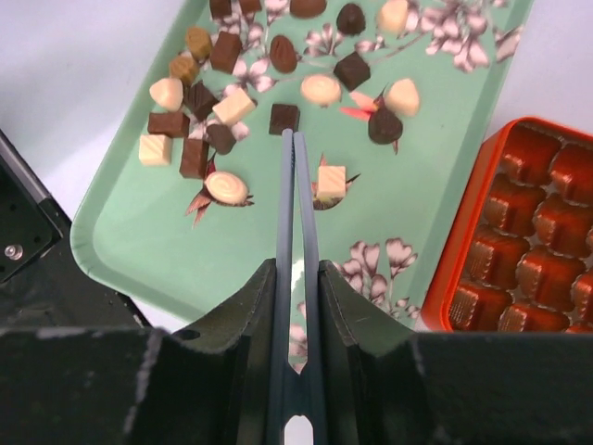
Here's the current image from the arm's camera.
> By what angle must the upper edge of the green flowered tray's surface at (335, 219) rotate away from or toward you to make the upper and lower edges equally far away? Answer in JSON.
{"turn": "toward", "degrees": 9}
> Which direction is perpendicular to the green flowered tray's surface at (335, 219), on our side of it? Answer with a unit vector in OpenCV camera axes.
(-0.05, -0.15, -0.99)
